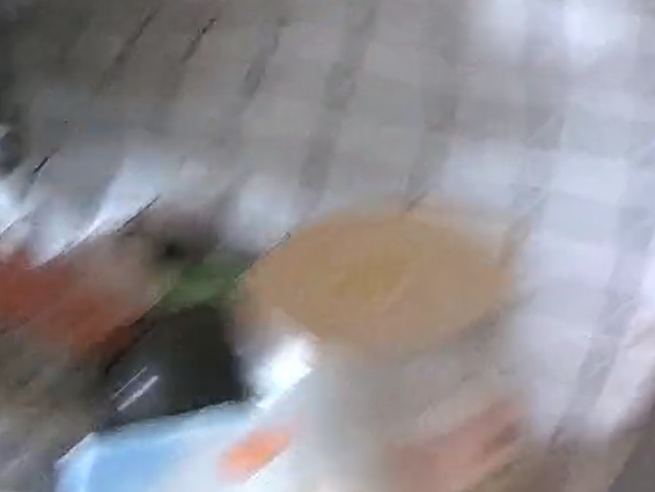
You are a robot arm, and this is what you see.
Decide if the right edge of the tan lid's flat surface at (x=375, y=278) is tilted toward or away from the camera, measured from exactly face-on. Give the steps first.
Normal (right, down, forward): [-0.18, -0.81, -0.55]
Result: toward
